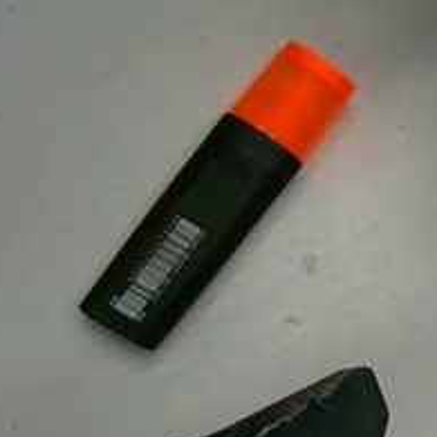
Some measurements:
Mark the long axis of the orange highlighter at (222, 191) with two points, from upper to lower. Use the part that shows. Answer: (327, 61) and (111, 331)
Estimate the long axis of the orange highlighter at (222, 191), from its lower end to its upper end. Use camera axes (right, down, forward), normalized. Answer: x=0.59, y=-0.80, z=0.12
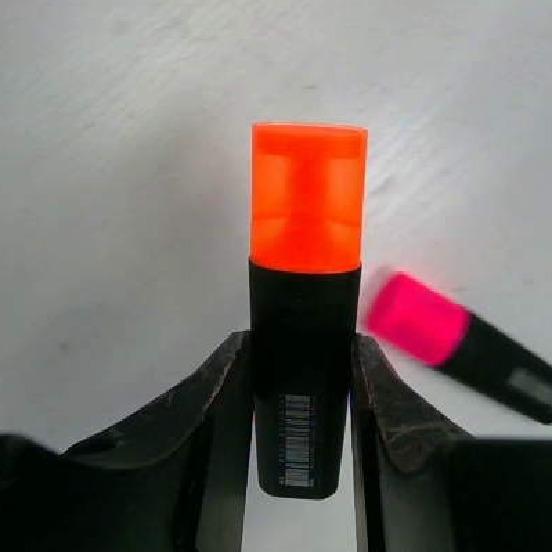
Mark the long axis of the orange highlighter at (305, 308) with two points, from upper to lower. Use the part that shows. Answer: (315, 124) and (295, 497)
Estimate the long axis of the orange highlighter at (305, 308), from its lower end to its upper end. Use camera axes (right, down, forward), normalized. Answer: x=0.03, y=-0.94, z=-0.35
